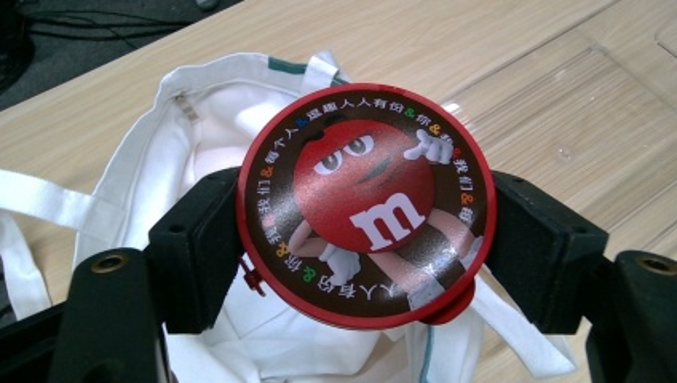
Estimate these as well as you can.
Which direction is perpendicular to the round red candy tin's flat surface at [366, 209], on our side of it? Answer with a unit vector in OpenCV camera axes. (0.00, -0.32, -0.95)
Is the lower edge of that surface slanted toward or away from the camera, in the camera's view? toward
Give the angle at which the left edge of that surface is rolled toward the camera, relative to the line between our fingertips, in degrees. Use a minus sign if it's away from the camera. 0
